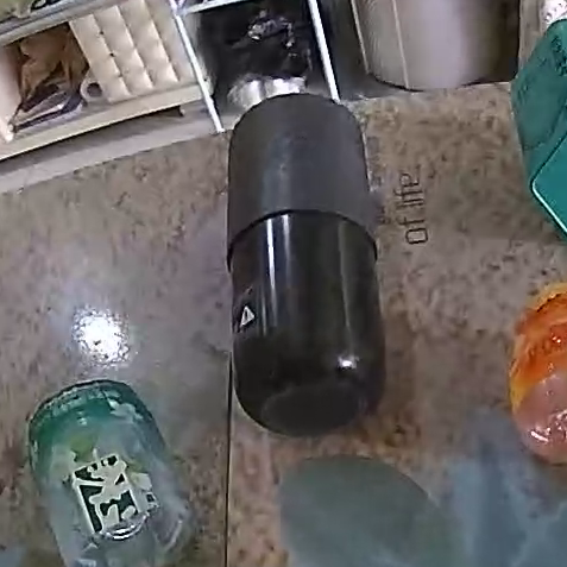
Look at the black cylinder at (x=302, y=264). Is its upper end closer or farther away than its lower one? farther away
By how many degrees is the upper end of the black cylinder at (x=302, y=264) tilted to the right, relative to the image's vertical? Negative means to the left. -5
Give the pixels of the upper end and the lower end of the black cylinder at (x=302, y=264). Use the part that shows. (x=290, y=95) and (x=318, y=435)
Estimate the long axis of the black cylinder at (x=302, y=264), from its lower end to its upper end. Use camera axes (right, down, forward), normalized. x=-0.06, y=-0.83, z=0.56
